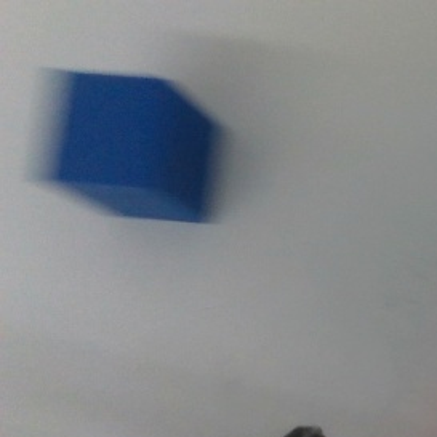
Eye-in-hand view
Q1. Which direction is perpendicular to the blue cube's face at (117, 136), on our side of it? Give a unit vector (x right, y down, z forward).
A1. x=-0.29, y=-0.23, z=-0.93

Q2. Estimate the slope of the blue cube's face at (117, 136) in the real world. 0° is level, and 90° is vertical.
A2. 8 degrees.

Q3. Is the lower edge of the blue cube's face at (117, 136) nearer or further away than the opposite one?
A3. Nearer.

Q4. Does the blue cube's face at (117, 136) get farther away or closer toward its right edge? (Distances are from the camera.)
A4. Closer.

